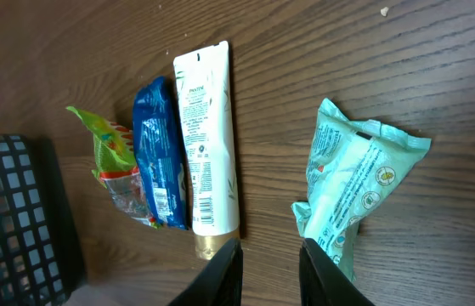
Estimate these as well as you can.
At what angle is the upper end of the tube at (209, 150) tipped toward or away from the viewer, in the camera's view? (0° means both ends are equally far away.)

away by 5 deg

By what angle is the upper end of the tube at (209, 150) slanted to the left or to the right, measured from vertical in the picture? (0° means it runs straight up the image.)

left by 5 deg

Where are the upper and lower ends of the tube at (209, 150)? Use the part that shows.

(199, 41) and (219, 257)

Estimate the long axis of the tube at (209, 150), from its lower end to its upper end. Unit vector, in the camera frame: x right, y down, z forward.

(-0.10, -0.99, 0.06)

